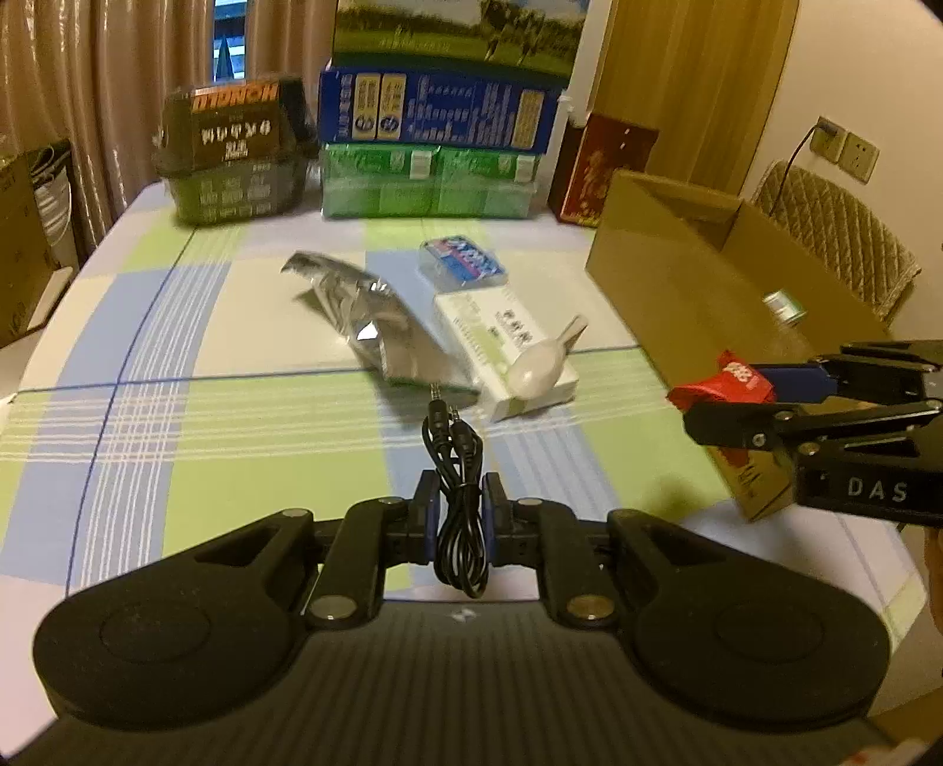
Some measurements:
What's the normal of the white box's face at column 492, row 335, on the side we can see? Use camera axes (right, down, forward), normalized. (0.16, -0.66, -0.73)
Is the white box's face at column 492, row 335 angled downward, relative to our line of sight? Nope.
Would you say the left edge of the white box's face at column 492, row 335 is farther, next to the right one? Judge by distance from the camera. Nope.
